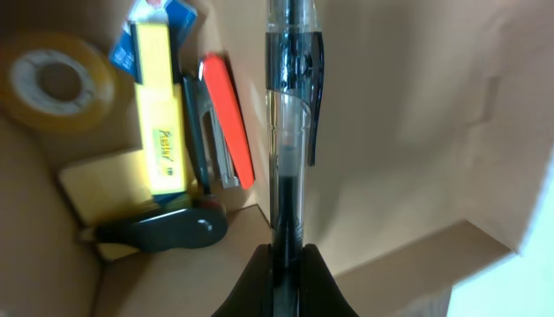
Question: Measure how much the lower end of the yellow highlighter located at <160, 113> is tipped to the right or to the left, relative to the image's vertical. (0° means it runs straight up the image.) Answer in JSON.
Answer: {"direction": "right", "degrees": 7}

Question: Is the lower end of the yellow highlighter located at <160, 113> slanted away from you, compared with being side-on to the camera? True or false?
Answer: True

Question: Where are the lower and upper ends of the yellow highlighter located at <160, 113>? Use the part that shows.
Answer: <170, 194> and <150, 23>

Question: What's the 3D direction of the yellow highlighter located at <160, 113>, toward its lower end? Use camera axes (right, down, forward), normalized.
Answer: x=-0.08, y=0.88, z=0.47

